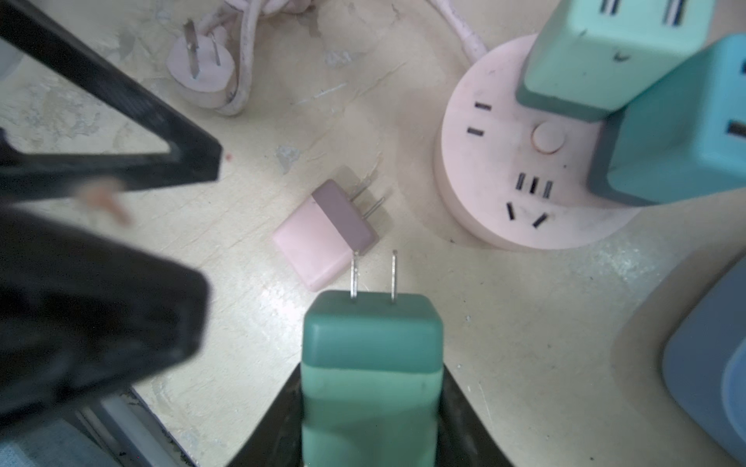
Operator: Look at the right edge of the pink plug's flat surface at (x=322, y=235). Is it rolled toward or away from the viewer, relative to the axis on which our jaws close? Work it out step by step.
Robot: Normal (right, down, forward): [-0.13, -0.05, -0.99]
Line between the fingertips: [1.00, 0.00, 0.03]
Result: toward
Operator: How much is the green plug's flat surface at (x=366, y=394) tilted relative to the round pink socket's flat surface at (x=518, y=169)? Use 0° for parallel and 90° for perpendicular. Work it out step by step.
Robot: Normal (right, down, forward): [0.00, 0.04, -1.00]
Other normal: [-0.11, -0.06, -0.99]
Result: 9°
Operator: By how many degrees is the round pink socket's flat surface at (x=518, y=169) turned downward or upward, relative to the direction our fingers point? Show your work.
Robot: Normal (right, down, forward): [-0.11, -0.06, -0.99]
Fingers: [-0.03, -0.46, 0.89]
Result: up by 31°
